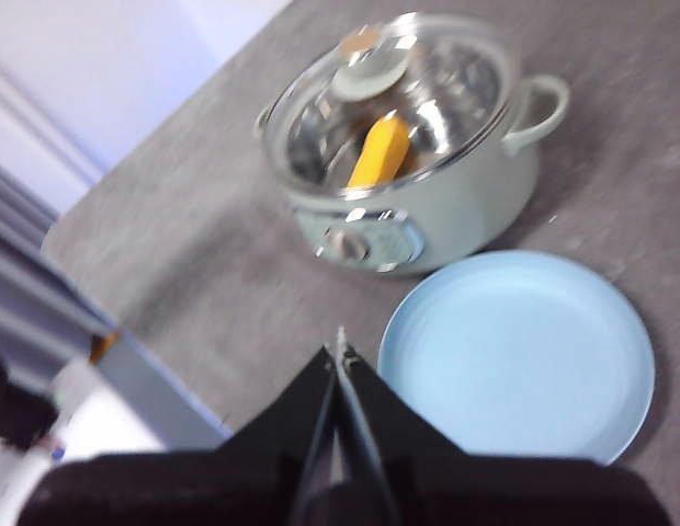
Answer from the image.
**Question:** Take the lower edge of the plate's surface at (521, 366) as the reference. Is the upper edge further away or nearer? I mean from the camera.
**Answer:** further away

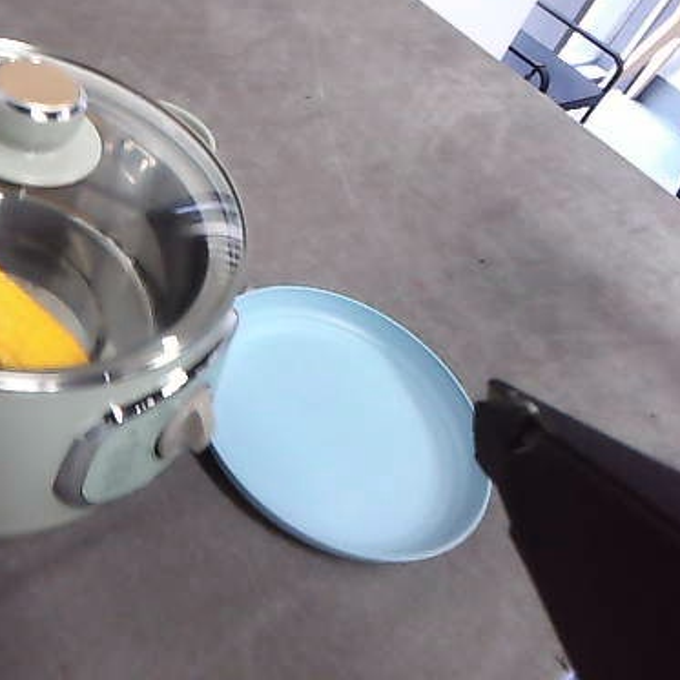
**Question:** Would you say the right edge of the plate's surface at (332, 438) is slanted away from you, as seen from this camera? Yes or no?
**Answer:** yes

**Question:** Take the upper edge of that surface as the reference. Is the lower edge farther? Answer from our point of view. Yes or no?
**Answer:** no

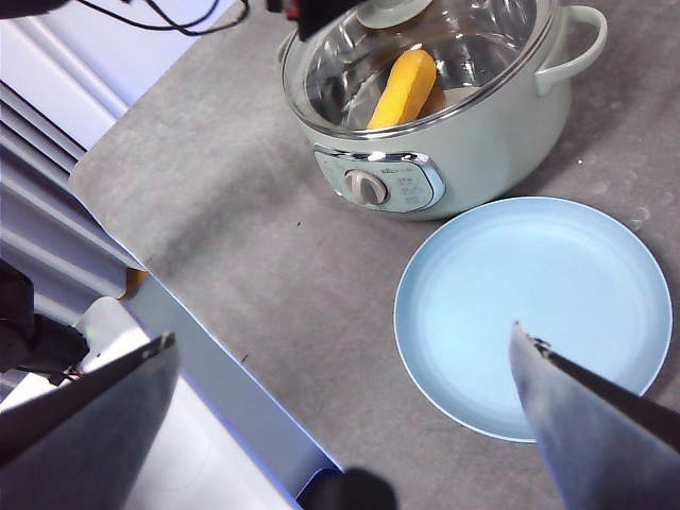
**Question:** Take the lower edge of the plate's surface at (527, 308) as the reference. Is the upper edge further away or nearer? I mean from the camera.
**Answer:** further away

